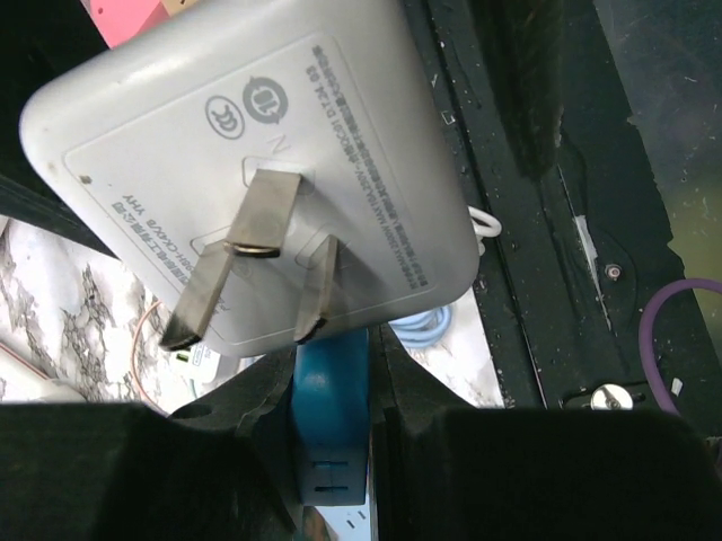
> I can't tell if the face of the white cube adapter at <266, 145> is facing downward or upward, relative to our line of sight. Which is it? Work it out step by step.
Normal (right, down, forward): x=-0.01, y=0.63, z=-0.78
Result: down
